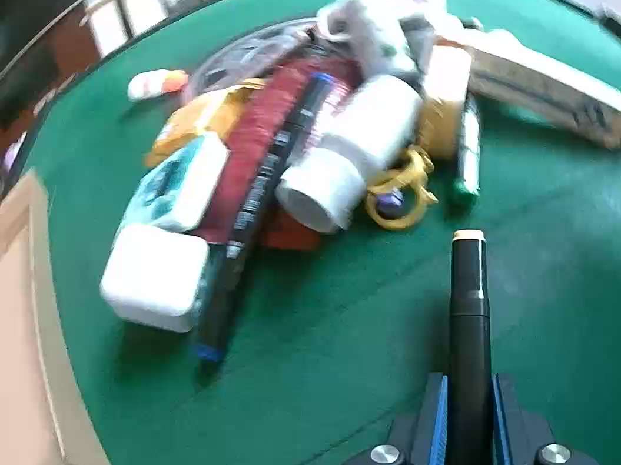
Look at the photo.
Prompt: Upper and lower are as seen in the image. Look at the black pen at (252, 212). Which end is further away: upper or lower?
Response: the upper end

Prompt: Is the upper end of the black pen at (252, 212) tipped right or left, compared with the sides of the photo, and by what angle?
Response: right by 22 degrees

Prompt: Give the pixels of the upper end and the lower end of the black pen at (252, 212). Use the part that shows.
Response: (324, 74) and (206, 360)

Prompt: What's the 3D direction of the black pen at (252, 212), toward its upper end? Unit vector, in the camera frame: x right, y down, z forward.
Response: (0.32, -0.90, 0.29)

